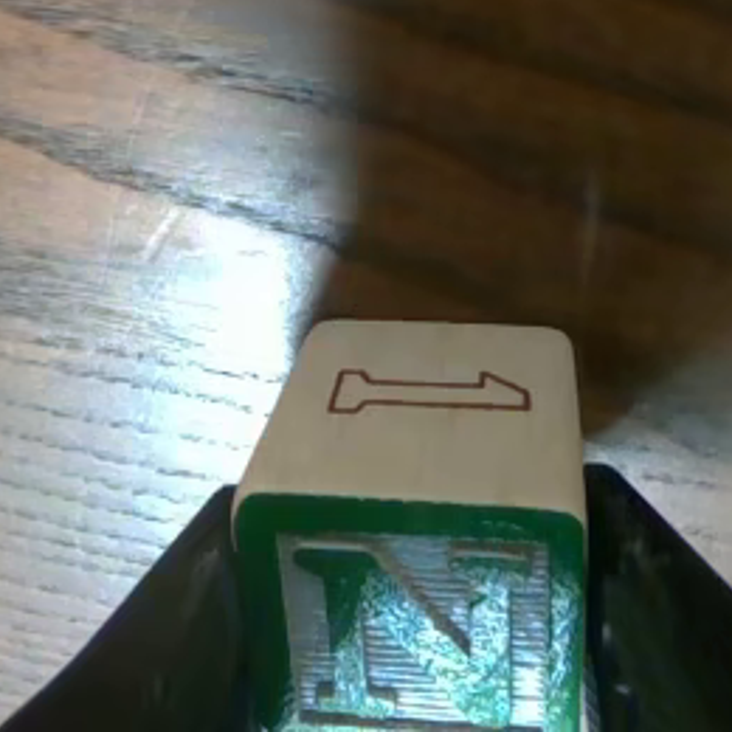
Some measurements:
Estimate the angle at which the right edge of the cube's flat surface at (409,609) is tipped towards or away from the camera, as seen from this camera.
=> Towards the camera by 5 degrees.
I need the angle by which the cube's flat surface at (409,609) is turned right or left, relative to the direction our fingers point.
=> Left by 5 degrees.
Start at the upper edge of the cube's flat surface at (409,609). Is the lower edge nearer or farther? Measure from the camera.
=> Farther.
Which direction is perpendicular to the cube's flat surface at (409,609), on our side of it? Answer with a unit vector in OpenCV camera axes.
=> x=-0.12, y=0.40, z=-0.91
